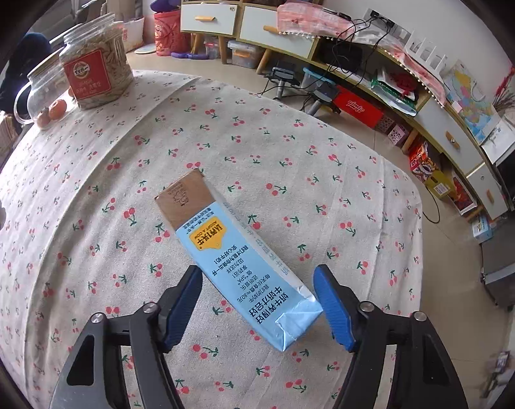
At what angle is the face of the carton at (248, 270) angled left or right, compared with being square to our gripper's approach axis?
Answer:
10 deg right
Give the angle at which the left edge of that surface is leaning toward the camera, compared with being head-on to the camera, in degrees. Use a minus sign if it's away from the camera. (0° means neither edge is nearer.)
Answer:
6
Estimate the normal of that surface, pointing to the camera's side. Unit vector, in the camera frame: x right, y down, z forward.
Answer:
(0.14, -0.43, -0.89)
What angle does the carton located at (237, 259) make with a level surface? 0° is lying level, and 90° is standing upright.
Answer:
0 deg
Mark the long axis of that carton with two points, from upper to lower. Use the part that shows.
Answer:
(174, 182) and (305, 332)
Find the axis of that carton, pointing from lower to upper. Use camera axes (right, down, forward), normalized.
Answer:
(-0.66, -0.71, 0.23)
